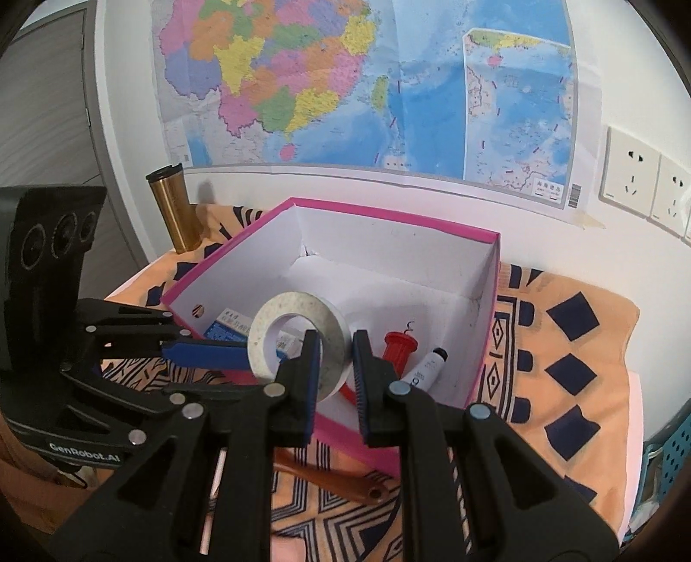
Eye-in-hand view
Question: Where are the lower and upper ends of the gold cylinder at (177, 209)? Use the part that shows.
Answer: (193, 250) and (162, 167)

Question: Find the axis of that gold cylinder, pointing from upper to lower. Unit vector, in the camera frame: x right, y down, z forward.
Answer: [0.06, 0.74, 0.67]

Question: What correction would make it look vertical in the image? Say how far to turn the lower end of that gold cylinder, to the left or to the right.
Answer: turn it left by 21 deg

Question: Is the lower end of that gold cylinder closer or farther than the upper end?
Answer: farther

